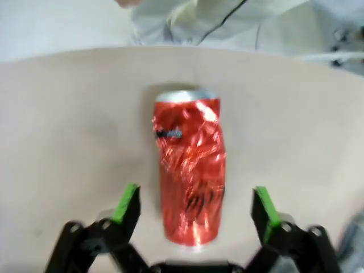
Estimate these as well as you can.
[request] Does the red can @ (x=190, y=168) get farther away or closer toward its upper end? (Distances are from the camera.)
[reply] Closer.
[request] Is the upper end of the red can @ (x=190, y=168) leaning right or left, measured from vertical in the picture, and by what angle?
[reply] Left by 5 degrees.
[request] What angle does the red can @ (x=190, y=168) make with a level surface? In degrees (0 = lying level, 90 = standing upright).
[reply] 3 degrees.
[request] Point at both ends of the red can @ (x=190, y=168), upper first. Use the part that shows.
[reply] (x=183, y=90) and (x=196, y=245)
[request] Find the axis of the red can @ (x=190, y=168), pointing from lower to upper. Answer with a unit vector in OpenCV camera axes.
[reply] (-0.09, -0.98, -0.16)
